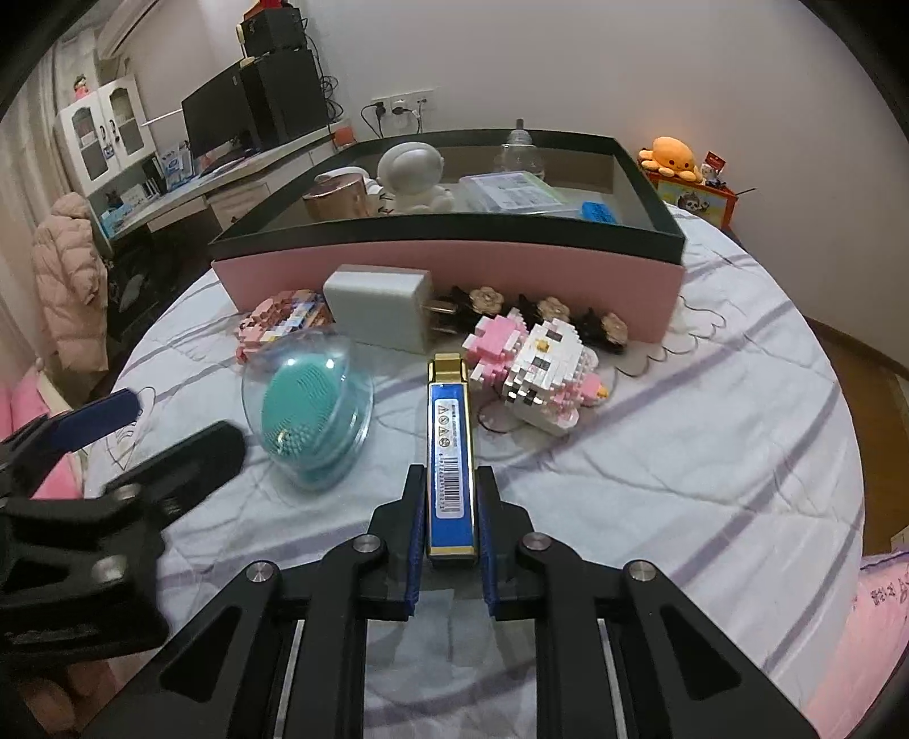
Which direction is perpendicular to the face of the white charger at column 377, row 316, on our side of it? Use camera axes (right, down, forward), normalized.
[-0.32, 0.69, -0.65]

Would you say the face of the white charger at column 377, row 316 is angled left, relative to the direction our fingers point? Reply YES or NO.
YES

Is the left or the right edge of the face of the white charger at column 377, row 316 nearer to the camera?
the right edge

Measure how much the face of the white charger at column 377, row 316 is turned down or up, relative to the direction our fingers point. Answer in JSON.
{"direction": "down", "degrees": 35}

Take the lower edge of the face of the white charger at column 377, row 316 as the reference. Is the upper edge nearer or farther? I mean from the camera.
nearer

